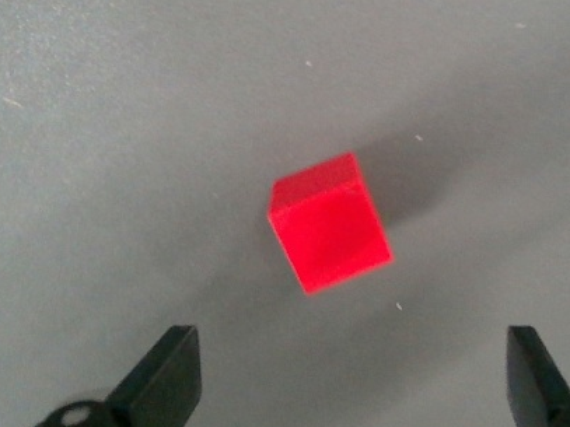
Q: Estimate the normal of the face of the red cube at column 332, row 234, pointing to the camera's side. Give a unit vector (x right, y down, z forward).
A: [-0.07, 0.35, -0.93]
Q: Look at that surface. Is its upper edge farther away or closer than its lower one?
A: Closer
